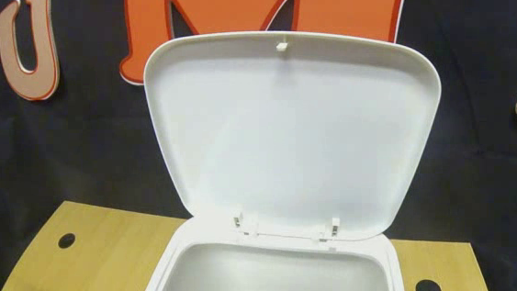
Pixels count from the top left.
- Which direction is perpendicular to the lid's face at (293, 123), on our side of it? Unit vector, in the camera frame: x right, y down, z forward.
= [-0.23, 0.59, -0.78]
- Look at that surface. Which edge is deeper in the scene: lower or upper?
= lower
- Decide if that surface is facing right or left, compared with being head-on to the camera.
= left
